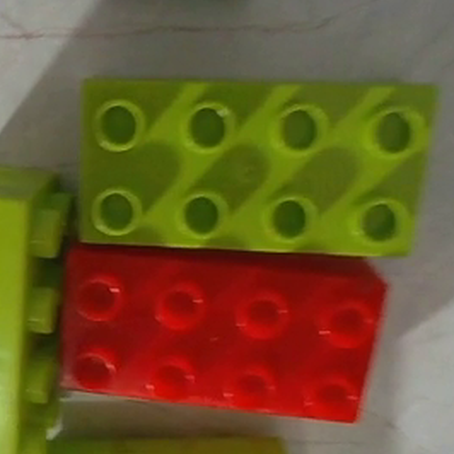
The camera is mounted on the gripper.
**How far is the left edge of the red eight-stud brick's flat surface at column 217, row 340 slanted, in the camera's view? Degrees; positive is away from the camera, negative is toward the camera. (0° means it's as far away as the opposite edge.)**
-3

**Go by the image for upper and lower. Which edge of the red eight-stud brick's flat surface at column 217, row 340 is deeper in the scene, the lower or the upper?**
Lower

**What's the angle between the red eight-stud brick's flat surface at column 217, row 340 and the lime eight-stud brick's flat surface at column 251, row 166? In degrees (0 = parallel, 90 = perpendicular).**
0°

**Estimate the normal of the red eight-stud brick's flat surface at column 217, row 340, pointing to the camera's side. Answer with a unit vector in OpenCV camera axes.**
[0.07, 0.17, -0.98]

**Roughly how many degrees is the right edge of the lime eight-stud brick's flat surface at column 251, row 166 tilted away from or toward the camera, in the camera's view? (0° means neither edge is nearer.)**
Away by 6°

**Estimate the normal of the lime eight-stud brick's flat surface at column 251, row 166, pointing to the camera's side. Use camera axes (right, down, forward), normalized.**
[0.06, 0.17, -0.98]

